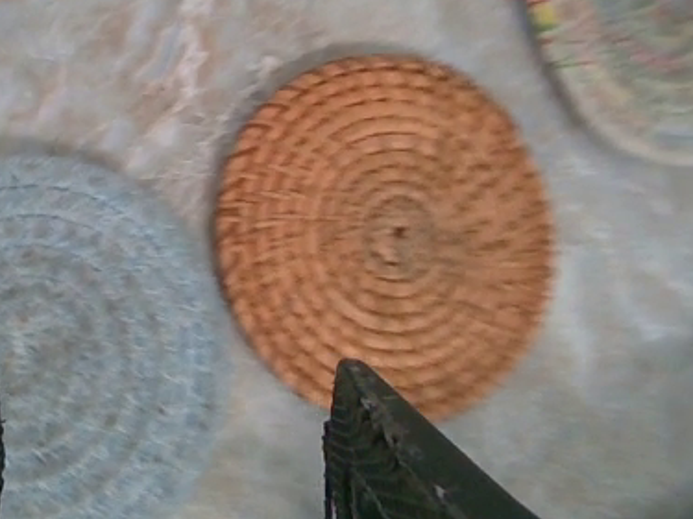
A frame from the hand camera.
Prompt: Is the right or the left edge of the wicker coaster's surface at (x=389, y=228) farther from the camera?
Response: Right

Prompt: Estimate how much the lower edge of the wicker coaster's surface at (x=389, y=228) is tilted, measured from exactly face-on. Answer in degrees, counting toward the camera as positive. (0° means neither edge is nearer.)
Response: 2

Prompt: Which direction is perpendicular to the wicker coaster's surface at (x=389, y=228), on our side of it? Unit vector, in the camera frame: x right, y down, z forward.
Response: x=0.45, y=0.01, z=-0.89

